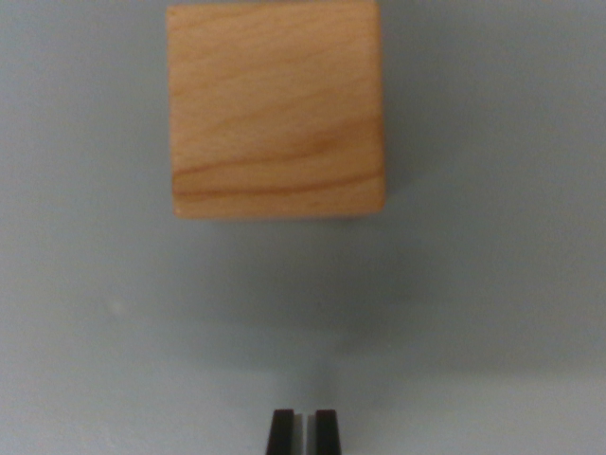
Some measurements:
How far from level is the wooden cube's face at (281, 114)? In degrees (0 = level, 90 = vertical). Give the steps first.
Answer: Normal (right, down, forward): (-0.01, 0.02, -1.00)
Up: (0.00, 0.00, -1.00)
Result: 1 degree.
